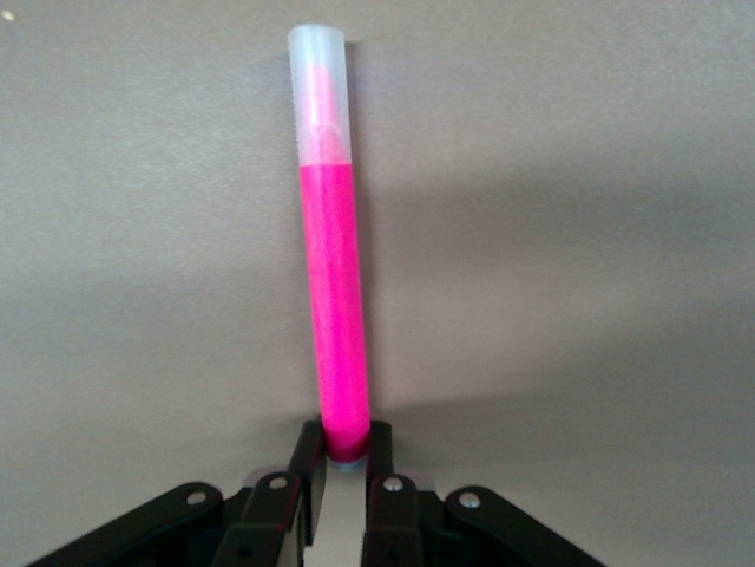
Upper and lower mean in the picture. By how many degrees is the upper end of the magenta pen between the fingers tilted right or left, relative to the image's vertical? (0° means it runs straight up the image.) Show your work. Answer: Ends: upper [311, 25]; lower [352, 464]
Result: left by 5 degrees
